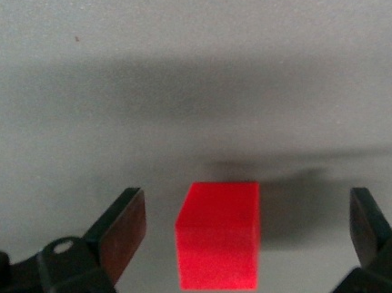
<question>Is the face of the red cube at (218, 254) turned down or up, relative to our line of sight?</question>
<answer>down</answer>
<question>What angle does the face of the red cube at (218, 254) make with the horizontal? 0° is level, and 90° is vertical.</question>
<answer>5°</answer>
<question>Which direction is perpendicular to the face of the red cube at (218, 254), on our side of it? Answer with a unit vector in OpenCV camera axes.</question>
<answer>(-0.19, 0.31, -0.93)</answer>
